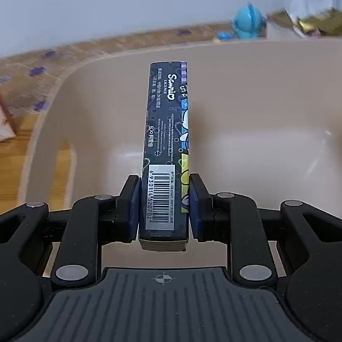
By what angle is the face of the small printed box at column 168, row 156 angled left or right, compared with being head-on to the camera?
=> 3° left
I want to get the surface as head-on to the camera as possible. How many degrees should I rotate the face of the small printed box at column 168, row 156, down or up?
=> turn it 30° down
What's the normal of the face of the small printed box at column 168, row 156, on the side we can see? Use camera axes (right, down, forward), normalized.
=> x=-0.04, y=-0.46, z=-0.88
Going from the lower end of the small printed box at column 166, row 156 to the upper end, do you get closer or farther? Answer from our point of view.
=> farther
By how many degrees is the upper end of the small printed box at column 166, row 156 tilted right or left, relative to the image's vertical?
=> 1° right
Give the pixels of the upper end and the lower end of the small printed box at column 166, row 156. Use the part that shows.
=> column 168, row 61 and column 164, row 250
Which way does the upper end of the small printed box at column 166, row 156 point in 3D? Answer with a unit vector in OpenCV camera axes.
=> x=0.01, y=-0.88, z=0.47
